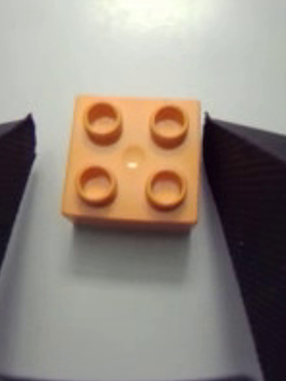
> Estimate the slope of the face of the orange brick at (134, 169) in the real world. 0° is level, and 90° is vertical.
2°
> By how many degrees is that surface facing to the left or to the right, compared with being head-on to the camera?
2° left
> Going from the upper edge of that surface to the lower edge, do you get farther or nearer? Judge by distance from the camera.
nearer
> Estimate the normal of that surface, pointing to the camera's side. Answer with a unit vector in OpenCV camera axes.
(-0.01, -0.17, -0.99)
